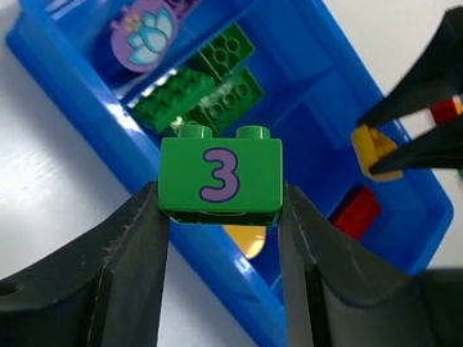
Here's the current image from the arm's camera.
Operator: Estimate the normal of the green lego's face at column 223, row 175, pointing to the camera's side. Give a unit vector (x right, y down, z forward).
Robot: x=-0.05, y=-0.18, z=-0.98
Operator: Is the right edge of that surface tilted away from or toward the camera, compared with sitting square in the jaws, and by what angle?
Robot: 2° toward the camera.
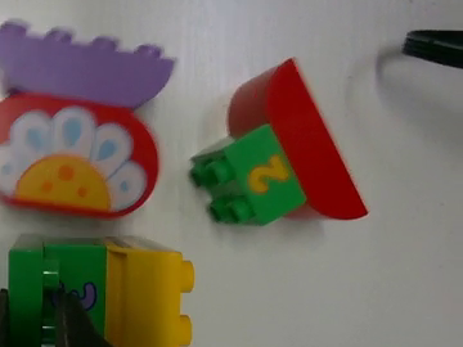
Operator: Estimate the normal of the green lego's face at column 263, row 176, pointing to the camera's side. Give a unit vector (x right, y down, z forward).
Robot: x=0.38, y=-0.04, z=-0.93
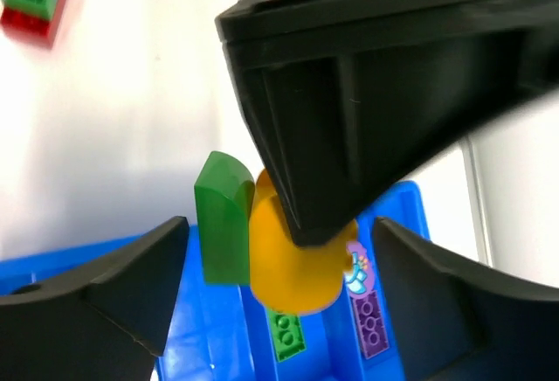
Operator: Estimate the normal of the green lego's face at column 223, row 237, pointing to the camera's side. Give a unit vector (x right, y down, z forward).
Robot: x=-0.06, y=0.48, z=-0.88
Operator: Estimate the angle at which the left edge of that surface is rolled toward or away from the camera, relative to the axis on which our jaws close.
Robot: 3° away from the camera.
